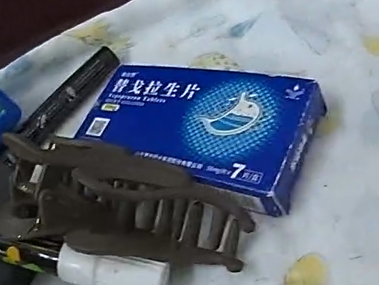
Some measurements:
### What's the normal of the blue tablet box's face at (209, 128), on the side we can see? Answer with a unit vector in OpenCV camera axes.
x=-0.38, y=-0.58, z=-0.72

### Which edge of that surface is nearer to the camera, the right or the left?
the right edge

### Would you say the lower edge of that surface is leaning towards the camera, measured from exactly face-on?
yes

